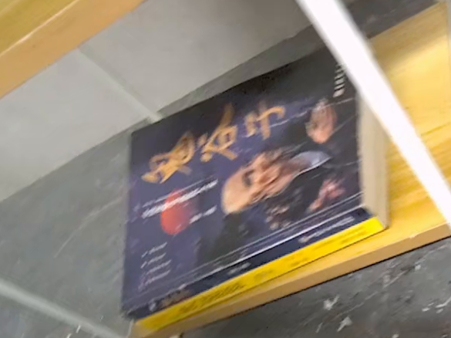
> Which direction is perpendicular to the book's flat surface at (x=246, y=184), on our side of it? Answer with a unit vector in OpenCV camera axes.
(-0.68, -0.52, -0.52)
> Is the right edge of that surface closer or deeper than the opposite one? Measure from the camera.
closer
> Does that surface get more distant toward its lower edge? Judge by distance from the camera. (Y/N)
N
